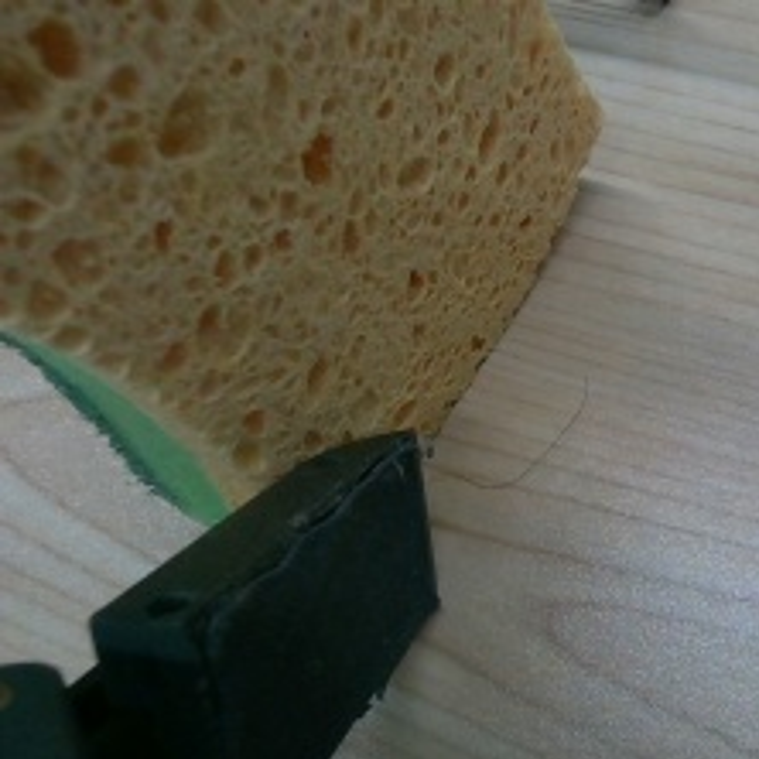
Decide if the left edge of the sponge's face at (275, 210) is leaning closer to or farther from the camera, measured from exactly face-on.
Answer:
Closer to the camera
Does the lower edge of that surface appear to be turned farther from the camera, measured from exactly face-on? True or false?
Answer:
True
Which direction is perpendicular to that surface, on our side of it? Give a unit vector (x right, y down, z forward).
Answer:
(0.72, 0.30, -0.62)
